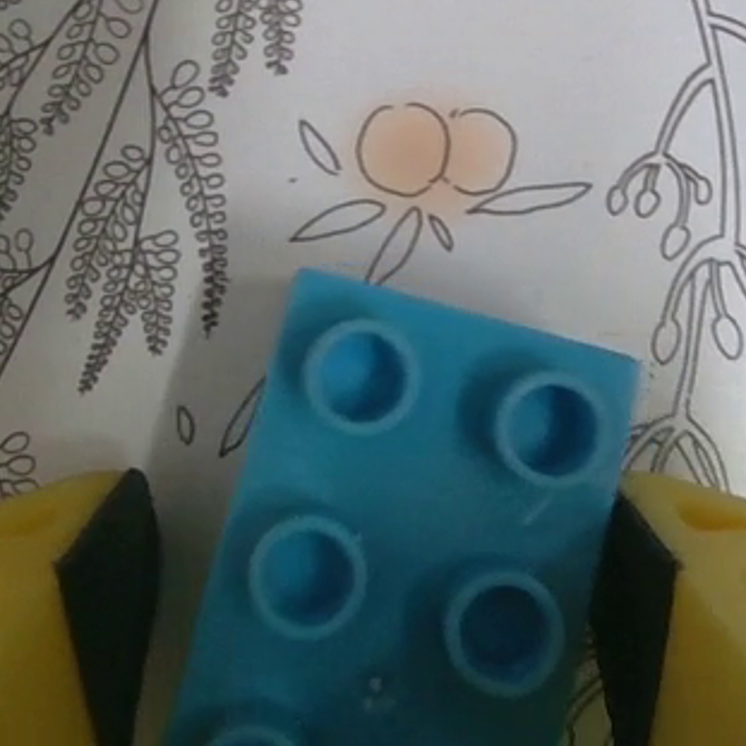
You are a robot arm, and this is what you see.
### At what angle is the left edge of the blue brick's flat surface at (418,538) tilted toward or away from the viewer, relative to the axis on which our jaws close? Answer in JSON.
{"direction": "toward", "degrees": 1}

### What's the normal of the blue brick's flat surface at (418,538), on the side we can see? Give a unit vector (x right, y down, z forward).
(0.02, 0.05, -1.00)

